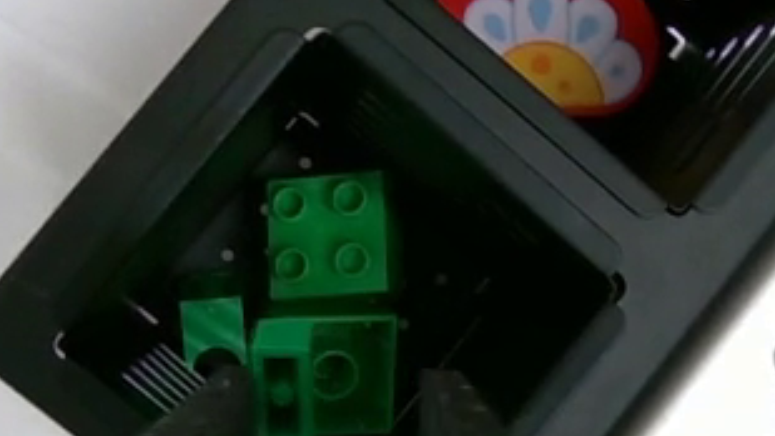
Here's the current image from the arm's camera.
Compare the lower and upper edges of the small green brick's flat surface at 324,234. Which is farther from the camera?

upper

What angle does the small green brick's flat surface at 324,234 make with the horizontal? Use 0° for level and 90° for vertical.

19 deg

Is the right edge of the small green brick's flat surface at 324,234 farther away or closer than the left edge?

closer

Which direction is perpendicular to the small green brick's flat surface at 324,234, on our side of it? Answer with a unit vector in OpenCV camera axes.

(-0.19, -0.16, -0.97)

